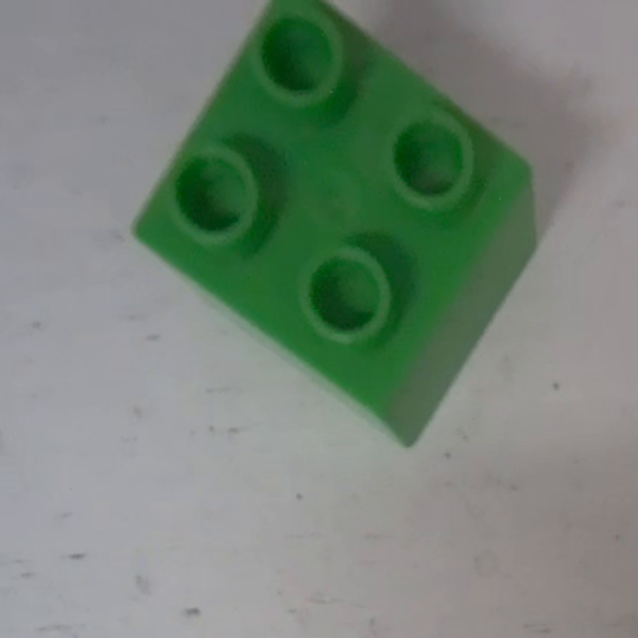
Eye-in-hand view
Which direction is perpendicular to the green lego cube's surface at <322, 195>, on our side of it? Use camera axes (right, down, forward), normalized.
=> [-0.23, -0.33, -0.92]
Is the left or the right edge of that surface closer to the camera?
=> the right edge
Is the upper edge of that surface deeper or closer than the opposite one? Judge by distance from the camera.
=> deeper
